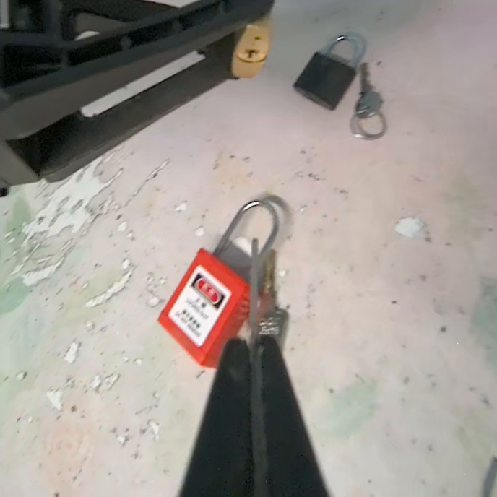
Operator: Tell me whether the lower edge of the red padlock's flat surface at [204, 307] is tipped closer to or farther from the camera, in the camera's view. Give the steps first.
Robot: Normal (right, down, forward): [-0.41, -0.24, -0.88]
Result: closer to the camera
